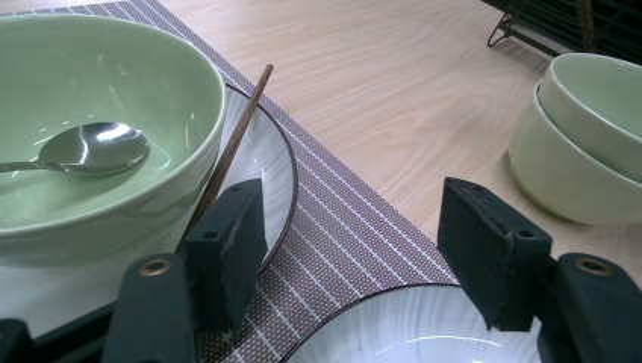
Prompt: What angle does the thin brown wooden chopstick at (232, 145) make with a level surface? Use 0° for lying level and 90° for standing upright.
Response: 1°

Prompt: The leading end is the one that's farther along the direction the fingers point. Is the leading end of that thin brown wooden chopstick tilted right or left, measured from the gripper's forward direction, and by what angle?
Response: right by 8°

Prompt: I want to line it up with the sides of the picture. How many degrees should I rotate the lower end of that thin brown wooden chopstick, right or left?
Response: turn it right by 26°

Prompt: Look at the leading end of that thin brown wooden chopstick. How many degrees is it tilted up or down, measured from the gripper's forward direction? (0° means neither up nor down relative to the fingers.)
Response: up by 29°

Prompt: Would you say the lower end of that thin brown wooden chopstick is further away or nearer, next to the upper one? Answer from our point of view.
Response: nearer

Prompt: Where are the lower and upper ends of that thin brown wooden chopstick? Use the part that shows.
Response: (193, 227) and (271, 64)

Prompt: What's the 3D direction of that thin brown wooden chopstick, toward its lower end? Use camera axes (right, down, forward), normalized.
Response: [-0.13, 0.72, -0.68]

